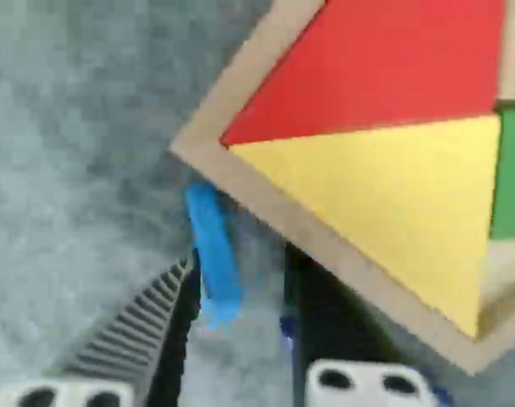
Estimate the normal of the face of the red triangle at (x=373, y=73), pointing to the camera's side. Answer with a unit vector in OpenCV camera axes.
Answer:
[0.00, 0.33, -0.94]
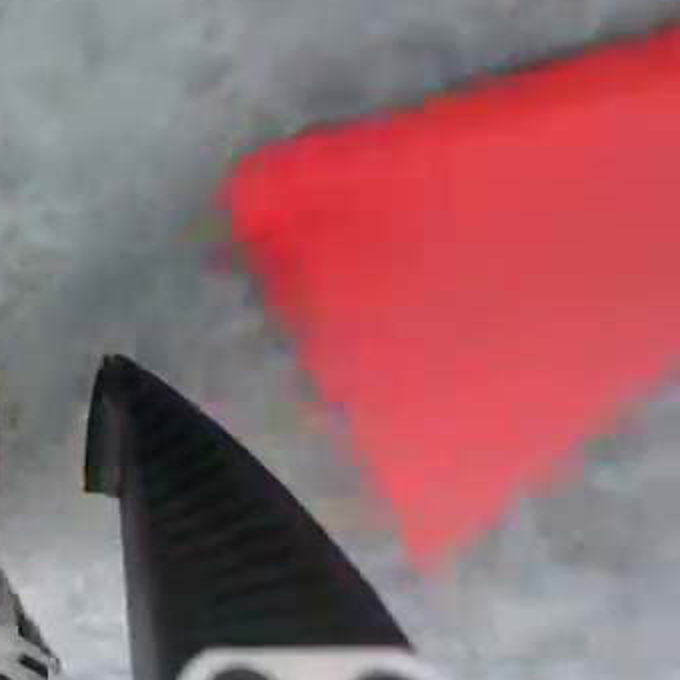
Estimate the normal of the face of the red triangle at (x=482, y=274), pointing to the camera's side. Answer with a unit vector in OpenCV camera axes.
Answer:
[-0.10, 0.71, -0.69]
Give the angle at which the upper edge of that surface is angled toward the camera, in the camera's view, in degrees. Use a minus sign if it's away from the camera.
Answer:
42
